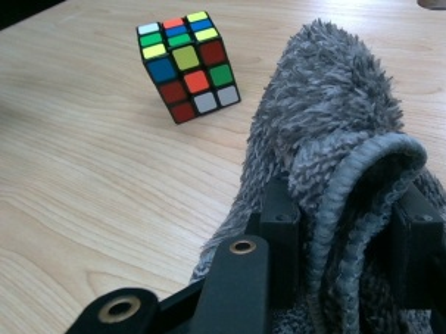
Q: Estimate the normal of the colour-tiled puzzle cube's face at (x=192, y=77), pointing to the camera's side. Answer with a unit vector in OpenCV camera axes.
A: (0.24, 0.62, -0.75)
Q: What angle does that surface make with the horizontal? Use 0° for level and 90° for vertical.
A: 89 degrees
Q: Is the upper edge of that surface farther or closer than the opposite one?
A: closer
